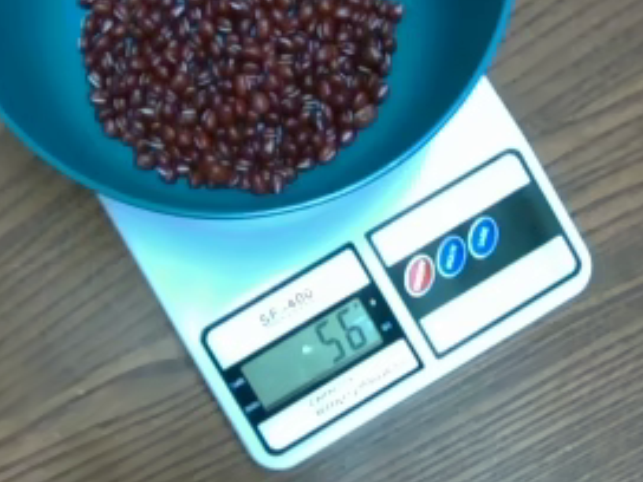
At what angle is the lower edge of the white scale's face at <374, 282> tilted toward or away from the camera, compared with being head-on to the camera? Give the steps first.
Normal (right, down, forward): x=0.11, y=-0.08, z=-0.99
Result: 2 degrees toward
